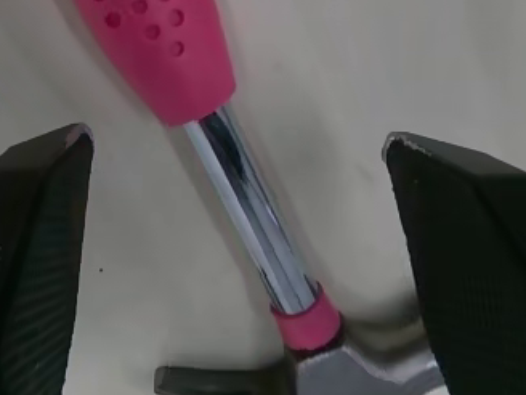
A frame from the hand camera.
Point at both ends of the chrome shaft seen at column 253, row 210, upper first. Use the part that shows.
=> column 206, row 114 and column 302, row 312
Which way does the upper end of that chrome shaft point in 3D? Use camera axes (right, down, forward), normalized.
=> (-0.39, -0.82, -0.42)
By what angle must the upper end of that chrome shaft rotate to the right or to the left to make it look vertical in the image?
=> turn it 26 degrees right
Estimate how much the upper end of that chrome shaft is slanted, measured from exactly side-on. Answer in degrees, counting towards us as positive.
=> 26
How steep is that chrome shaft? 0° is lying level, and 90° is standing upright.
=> 4 degrees
